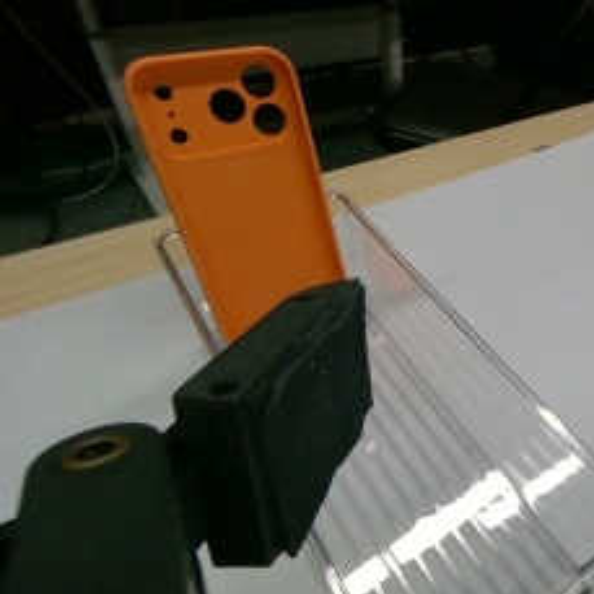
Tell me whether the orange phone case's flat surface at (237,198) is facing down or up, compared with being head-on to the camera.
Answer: down
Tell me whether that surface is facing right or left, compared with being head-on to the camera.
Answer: right
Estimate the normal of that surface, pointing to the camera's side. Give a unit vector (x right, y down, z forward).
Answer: (0.28, 0.30, -0.91)
